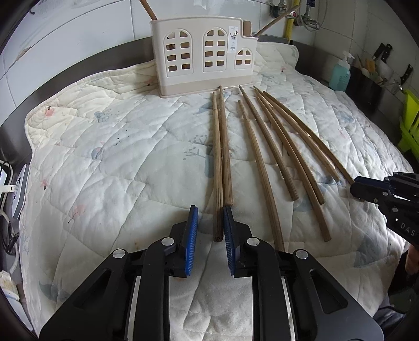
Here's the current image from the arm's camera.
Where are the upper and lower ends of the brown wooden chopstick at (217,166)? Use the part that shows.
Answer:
(215,91) and (218,241)
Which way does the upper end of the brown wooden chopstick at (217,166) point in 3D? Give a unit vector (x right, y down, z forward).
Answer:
x=0.01, y=-0.79, z=0.62
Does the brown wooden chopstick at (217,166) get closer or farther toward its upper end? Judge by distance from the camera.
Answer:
farther
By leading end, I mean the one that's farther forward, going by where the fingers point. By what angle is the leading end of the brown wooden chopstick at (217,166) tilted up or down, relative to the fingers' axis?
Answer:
36° up
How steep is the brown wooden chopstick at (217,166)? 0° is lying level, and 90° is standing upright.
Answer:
0°
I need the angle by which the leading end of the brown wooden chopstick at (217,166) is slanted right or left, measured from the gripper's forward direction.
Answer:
1° right
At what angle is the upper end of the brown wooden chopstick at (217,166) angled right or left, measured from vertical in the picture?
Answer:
1° left
